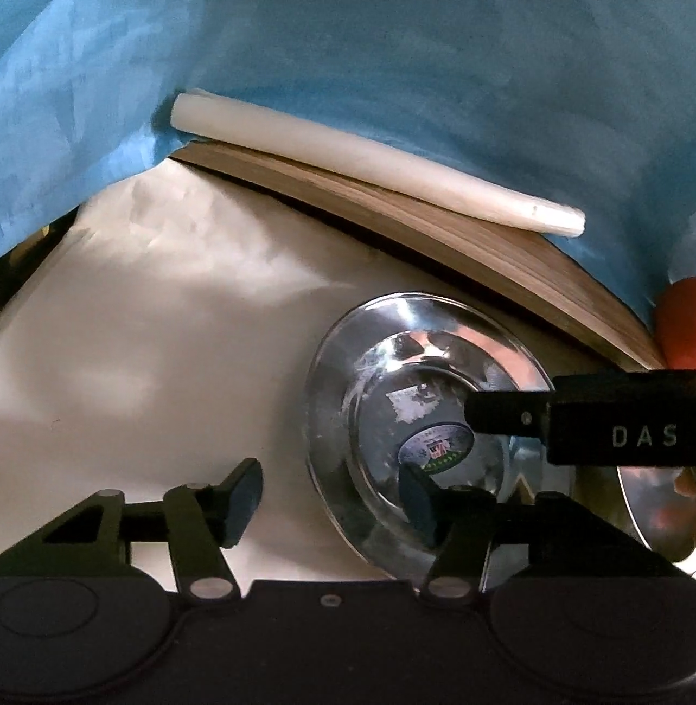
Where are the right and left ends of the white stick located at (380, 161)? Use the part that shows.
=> (577, 244) and (170, 117)
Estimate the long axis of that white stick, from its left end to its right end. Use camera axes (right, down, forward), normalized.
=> x=0.95, y=0.20, z=0.25
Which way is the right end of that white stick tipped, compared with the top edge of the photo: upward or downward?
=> down
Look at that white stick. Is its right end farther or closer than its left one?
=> farther
